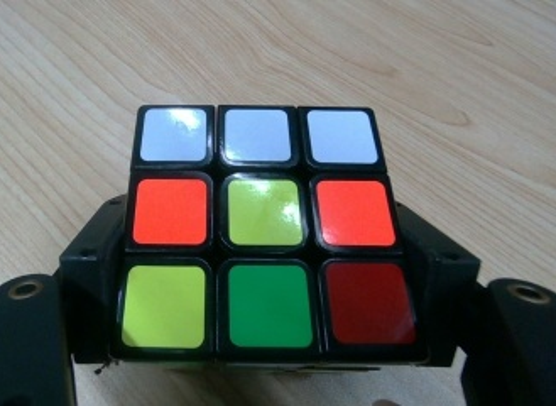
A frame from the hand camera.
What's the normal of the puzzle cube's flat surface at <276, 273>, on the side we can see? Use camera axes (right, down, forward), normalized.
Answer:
[0.20, -0.40, -0.90]
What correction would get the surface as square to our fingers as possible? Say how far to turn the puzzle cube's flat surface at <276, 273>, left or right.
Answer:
Turn it left by 2 degrees
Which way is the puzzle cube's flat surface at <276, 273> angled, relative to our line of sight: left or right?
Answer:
Right
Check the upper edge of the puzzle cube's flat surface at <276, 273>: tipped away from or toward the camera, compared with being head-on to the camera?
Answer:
Away
